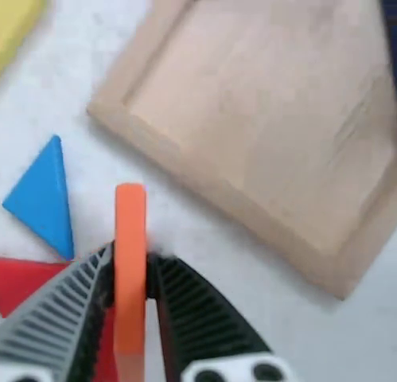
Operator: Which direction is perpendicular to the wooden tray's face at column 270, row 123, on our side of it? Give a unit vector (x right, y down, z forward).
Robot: x=0.11, y=-0.01, z=-0.99
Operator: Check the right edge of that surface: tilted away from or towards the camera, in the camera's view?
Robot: Away.
